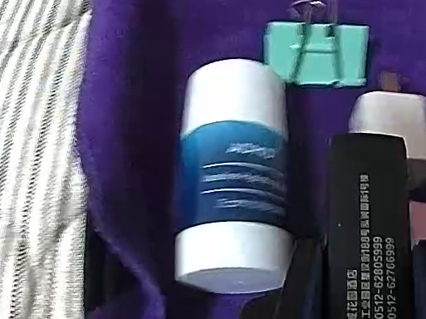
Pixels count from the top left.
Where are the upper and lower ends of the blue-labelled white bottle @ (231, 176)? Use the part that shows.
(234, 58) and (233, 293)
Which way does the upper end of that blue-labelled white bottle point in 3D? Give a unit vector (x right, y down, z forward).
[0.03, -0.89, 0.45]
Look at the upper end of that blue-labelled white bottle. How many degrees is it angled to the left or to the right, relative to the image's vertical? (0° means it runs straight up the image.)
0 degrees
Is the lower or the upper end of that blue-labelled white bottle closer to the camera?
lower
